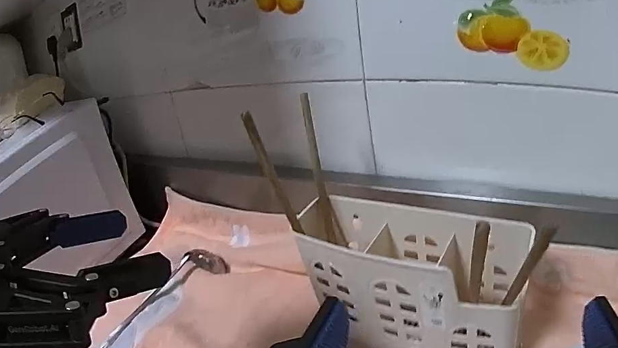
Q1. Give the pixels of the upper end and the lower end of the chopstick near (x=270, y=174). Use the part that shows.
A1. (x=243, y=111) and (x=301, y=235)

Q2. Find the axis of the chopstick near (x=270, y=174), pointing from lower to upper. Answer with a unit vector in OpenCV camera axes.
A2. x=-0.37, y=-0.83, z=-0.41

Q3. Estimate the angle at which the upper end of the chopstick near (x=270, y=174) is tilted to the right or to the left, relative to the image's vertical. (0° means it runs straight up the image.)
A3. 25° left

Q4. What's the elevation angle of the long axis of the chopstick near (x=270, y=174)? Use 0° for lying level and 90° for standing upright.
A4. 80°

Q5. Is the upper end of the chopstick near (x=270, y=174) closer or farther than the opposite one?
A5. Closer

